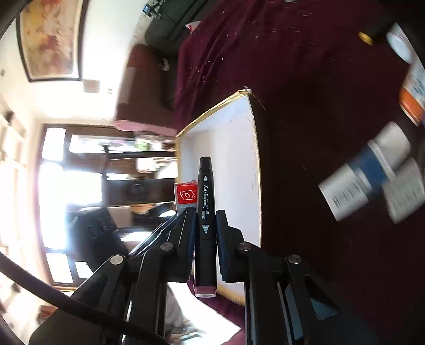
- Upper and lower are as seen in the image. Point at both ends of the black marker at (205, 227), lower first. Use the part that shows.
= (205, 297) and (206, 156)
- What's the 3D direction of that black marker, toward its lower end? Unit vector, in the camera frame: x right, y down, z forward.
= (0.02, 0.70, -0.71)
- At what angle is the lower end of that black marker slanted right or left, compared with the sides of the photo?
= 1 deg left.
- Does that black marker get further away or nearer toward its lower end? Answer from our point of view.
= Nearer.
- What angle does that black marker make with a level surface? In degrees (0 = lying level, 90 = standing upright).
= 26 deg.
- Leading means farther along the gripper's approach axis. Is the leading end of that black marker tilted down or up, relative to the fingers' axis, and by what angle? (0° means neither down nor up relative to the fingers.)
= 31 deg up.
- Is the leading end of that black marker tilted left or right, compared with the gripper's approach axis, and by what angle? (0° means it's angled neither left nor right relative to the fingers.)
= 1 deg right.
